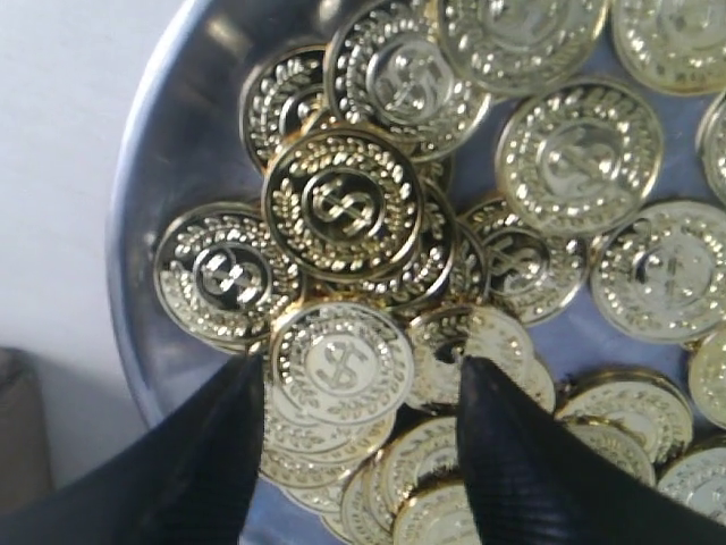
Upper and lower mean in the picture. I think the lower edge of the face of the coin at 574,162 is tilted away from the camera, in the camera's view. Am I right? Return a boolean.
True
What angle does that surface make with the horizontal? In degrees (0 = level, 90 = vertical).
3 deg.
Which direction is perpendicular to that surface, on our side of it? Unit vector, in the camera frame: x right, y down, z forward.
[-0.06, 0.37, -0.93]
